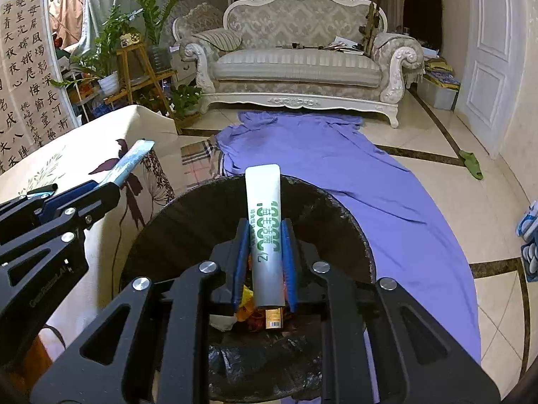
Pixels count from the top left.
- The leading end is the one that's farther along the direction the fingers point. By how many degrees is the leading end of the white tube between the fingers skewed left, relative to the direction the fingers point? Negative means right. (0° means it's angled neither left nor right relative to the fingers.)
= 3
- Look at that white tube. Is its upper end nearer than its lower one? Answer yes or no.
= No.
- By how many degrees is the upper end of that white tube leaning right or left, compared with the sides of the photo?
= Left by 3°.
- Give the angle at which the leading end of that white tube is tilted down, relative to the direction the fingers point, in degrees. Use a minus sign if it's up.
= -36
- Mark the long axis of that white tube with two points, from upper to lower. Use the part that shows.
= (263, 165) and (270, 307)
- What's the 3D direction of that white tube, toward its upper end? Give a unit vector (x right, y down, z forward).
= x=-0.05, y=-0.85, z=0.52
